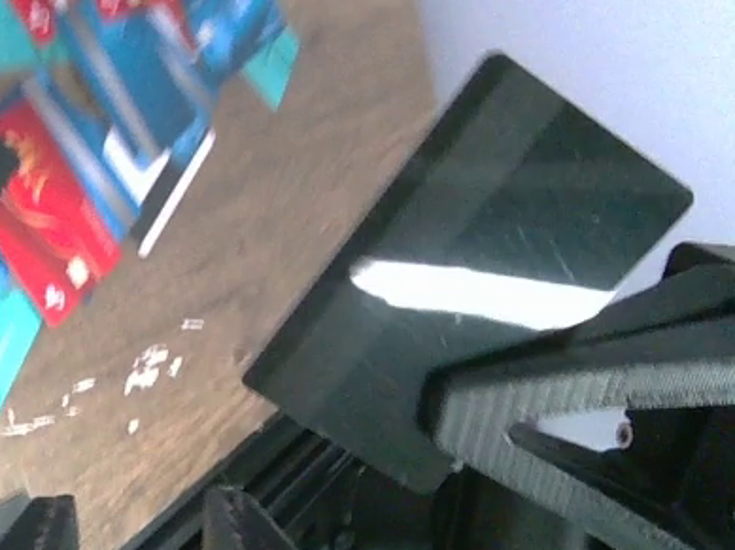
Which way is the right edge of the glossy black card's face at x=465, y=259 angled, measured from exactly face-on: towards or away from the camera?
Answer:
away from the camera
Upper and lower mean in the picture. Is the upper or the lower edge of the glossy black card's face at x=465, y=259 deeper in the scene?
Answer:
the lower edge
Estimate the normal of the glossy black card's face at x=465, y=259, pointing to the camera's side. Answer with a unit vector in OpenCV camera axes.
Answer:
(0.23, 0.33, -0.92)
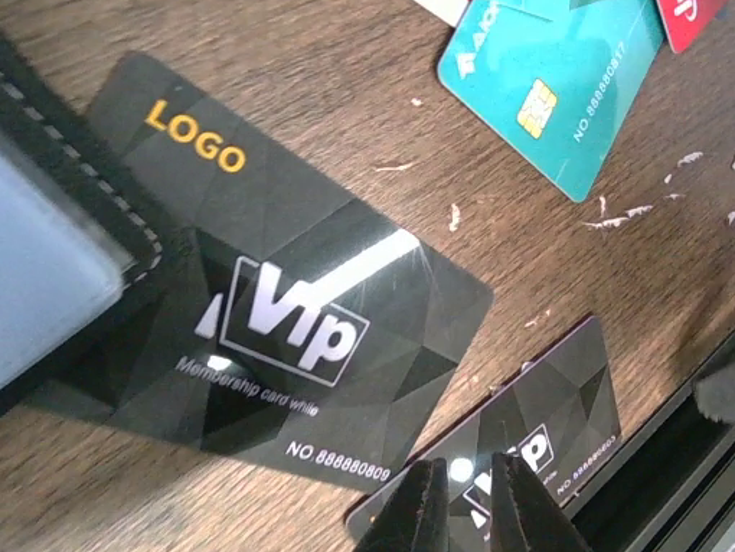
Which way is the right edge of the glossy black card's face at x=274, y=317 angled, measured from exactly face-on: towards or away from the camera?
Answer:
away from the camera
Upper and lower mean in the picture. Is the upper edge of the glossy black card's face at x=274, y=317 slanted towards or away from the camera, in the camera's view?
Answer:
towards the camera
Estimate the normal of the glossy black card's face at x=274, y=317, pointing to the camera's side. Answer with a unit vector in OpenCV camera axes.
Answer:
(0.46, 0.24, -0.85)
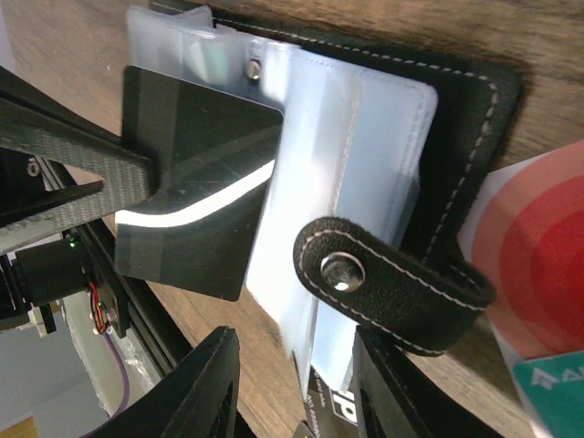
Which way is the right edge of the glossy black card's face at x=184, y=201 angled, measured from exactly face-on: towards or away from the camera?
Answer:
towards the camera
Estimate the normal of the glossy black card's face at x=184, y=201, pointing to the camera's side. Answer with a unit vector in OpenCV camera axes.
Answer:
(-0.17, 0.39, -0.90)
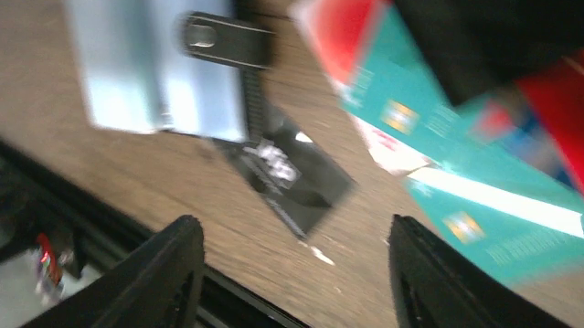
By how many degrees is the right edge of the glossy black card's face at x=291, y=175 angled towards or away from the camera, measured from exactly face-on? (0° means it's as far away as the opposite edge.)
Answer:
36° towards the camera
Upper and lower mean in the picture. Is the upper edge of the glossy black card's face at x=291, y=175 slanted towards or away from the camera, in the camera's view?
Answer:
towards the camera
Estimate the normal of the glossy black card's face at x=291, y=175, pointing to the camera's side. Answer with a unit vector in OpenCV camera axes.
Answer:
(-0.54, 0.36, -0.76)
